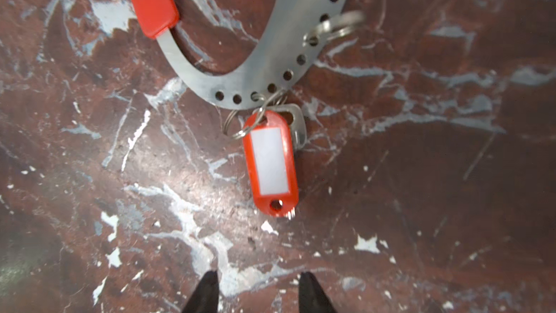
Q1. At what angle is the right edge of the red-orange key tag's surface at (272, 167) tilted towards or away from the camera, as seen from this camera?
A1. Towards by 5 degrees.

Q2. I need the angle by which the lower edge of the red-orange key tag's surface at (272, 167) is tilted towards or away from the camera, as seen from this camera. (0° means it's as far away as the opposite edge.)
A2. Away by 19 degrees.

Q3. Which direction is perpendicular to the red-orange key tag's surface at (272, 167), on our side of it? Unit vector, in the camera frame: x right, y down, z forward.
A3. [-0.06, 0.28, -0.96]

